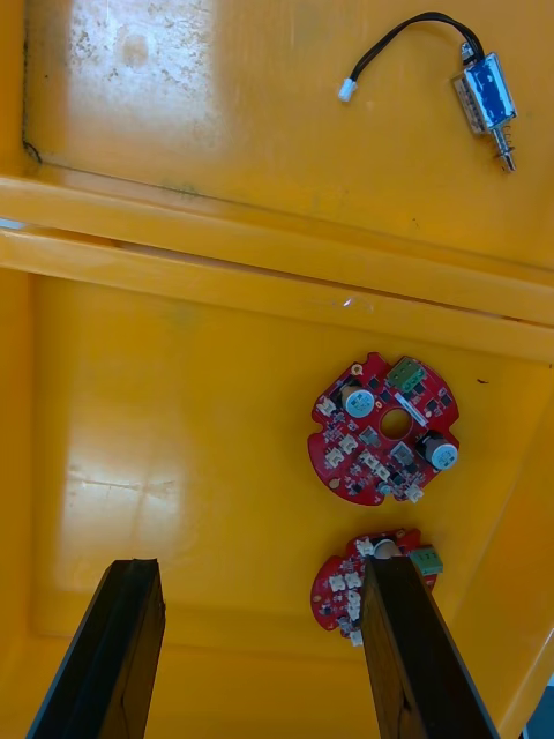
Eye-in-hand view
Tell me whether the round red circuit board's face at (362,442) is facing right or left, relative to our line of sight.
Right
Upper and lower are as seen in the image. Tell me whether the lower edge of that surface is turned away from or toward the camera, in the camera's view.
Away from the camera
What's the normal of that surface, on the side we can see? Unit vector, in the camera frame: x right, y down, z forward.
[0.19, 0.24, -0.95]
